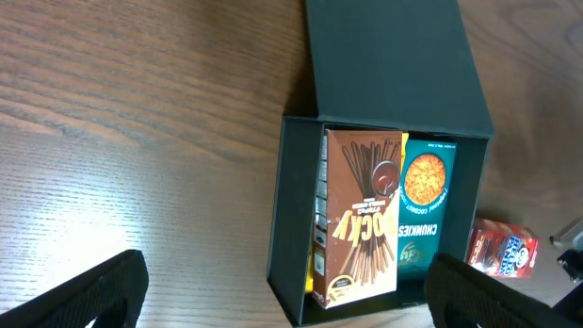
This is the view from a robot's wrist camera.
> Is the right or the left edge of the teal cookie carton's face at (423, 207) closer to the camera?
left
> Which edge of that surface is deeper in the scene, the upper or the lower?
lower
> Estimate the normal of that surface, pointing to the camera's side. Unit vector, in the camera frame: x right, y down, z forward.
[0.36, 0.17, -0.92]
